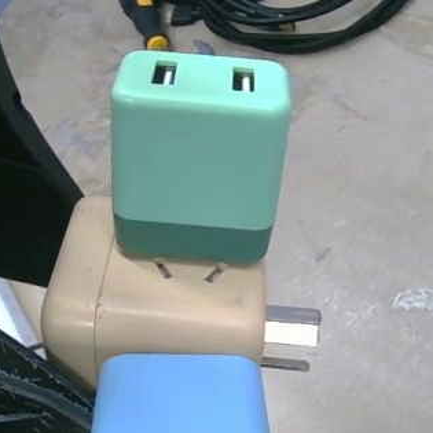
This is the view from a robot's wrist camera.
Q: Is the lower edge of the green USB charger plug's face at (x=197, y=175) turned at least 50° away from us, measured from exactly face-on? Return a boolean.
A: false
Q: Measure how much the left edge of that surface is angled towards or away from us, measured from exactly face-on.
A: 5° away
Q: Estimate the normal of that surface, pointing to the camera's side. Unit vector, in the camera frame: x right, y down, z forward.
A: (-0.05, 0.56, -0.82)
